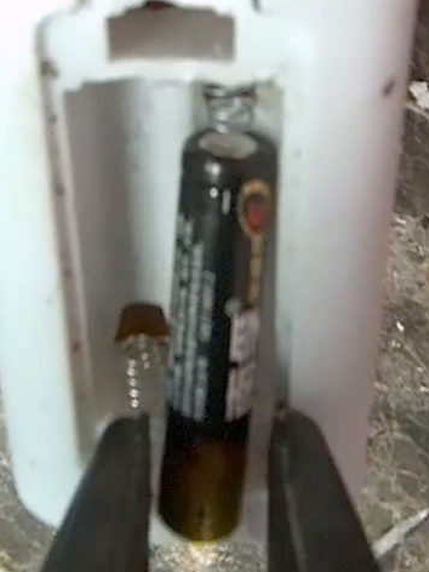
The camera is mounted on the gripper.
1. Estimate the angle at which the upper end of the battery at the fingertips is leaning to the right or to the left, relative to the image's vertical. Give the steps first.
Ends: upper 237,93; lower 194,540
Result: 5° right
